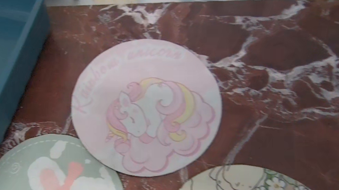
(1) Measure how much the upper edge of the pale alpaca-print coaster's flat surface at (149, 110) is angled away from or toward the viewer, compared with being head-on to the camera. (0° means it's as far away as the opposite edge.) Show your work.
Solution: Normal (right, down, forward): [0.19, -0.52, -0.83]
Result: 28° away
